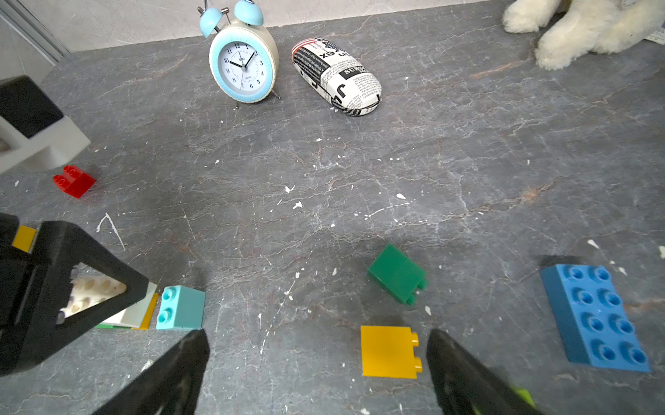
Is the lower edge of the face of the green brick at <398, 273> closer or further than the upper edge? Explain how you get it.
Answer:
Normal (right, down, forward): x=-0.12, y=-0.45, z=-0.88
Result: Closer
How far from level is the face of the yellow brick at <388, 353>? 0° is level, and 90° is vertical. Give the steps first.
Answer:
Normal (right, down, forward): x=-0.11, y=-0.46, z=-0.88
Up: x=-0.10, y=-0.45, z=-0.89
Result: 1 deg
